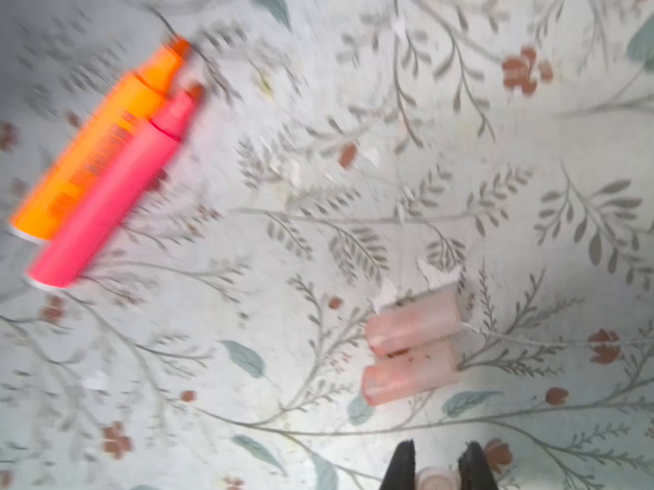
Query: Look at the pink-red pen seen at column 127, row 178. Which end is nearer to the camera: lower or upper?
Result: the upper end
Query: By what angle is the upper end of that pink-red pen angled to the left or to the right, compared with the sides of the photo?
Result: 38° to the right
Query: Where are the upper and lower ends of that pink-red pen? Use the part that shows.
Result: column 201, row 85 and column 42, row 287
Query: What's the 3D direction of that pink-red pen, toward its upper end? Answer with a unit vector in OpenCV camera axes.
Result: [0.64, -0.72, -0.26]
